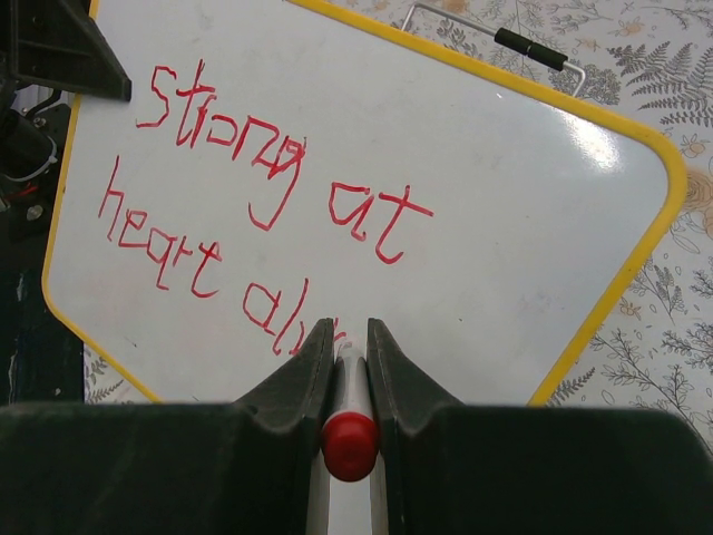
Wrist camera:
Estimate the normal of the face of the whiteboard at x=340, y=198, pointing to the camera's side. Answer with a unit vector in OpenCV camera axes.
(-0.43, 0.11, -0.90)
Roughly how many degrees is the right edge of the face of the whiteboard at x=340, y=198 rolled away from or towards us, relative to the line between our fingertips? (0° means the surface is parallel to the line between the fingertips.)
25 degrees towards.
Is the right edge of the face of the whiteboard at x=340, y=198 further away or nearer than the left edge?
Nearer.
